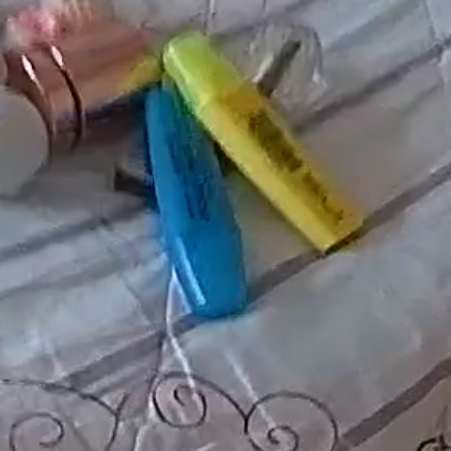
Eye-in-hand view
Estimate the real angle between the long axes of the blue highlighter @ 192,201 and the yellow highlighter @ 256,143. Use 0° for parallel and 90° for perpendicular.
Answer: 28°.
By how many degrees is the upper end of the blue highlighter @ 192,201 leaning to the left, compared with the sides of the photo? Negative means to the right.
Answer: 15
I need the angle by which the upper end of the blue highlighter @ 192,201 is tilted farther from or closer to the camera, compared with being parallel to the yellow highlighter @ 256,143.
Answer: Farther by 20°.
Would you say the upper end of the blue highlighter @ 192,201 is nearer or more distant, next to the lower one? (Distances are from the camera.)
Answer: More distant.
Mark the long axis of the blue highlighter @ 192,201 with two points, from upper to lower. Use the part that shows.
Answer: 162,83 and 223,318
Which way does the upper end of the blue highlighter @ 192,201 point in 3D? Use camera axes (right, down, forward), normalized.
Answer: x=-0.23, y=-0.85, z=0.47
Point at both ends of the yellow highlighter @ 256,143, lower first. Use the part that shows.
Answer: 341,245 and 173,37
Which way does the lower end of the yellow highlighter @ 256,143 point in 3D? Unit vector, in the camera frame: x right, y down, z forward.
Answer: x=0.58, y=0.81, z=-0.13
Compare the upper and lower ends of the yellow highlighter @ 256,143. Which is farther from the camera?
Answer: Upper.
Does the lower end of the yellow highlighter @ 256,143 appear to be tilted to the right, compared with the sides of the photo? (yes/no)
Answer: Yes.
